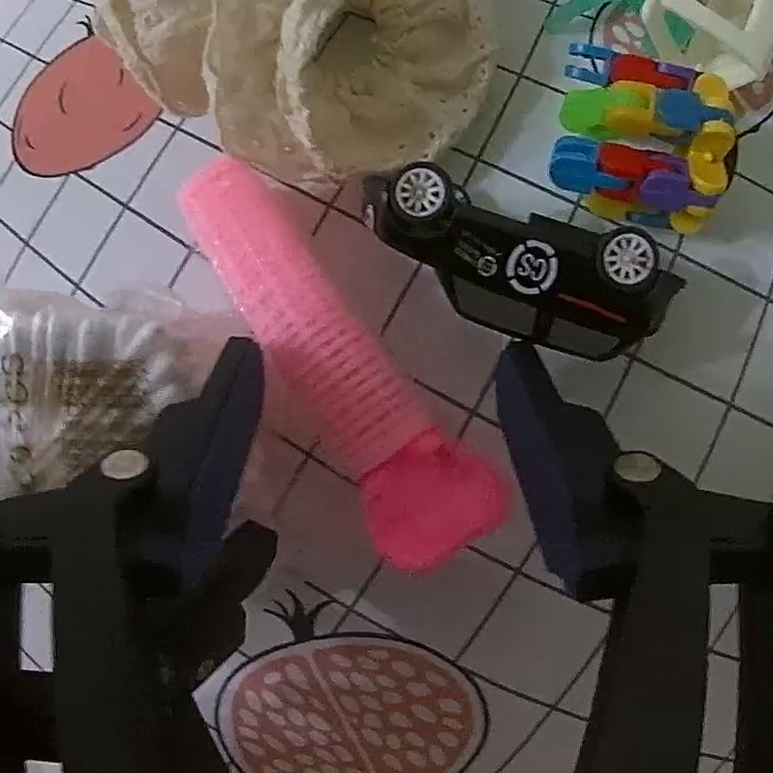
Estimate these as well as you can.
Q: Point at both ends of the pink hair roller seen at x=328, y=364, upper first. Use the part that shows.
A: x=206, y=166 and x=461, y=553
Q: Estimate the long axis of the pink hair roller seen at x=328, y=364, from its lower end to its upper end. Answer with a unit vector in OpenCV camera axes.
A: x=-0.56, y=-0.83, z=0.06
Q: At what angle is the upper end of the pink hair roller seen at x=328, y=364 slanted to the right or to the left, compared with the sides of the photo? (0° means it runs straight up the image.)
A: 33° left
